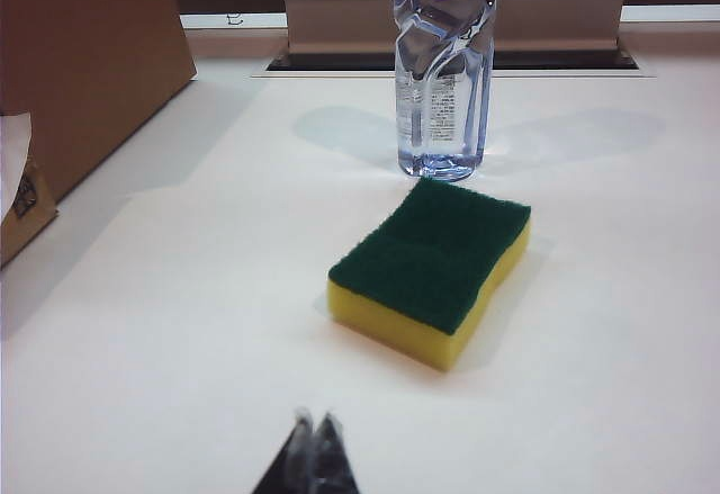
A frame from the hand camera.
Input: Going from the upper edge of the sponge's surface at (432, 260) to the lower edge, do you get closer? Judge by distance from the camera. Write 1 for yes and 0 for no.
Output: 1
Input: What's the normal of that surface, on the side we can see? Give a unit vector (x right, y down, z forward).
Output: [-0.06, -0.74, -0.67]
